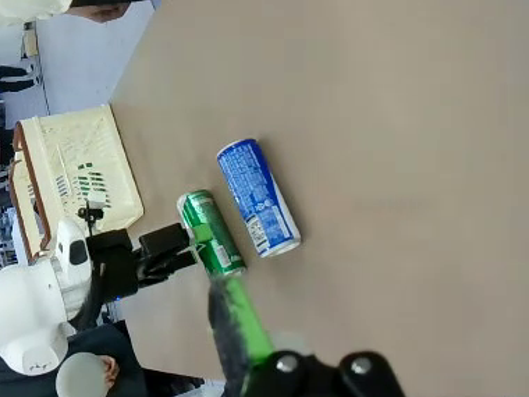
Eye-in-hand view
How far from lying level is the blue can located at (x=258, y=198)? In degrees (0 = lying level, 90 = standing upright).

1 deg

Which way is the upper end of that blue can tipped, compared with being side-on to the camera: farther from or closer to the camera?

Farther

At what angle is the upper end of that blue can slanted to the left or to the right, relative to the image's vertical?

24 deg left

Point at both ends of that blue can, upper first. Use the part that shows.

(x=233, y=143) and (x=281, y=253)

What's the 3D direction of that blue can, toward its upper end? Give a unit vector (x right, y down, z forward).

[-0.40, -0.89, 0.22]

